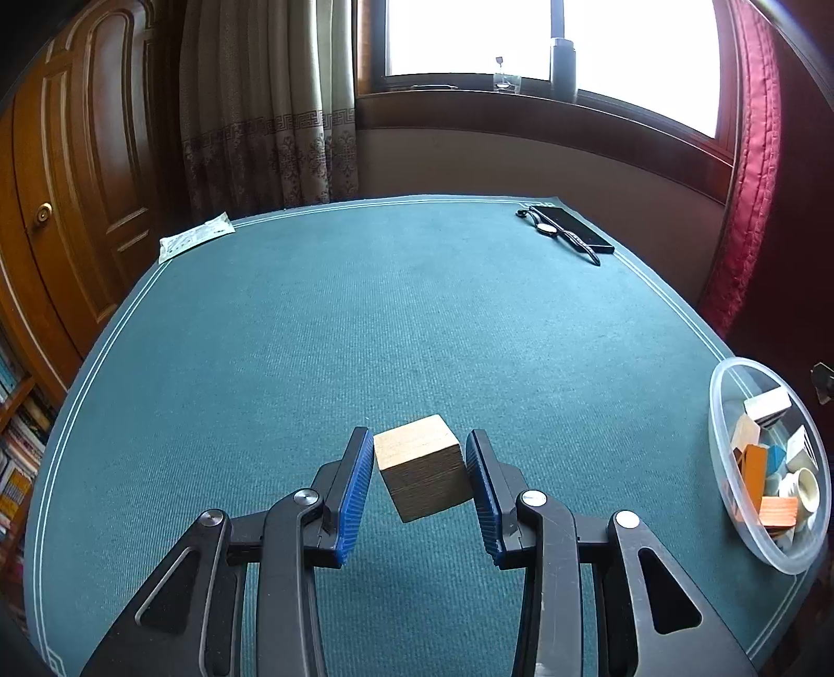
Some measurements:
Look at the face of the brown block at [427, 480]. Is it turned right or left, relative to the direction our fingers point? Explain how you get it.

Normal (right, down, forward): x=0.20, y=0.16, z=-0.97
Fingers: x=-0.01, y=-0.22, z=0.98
Result: Right

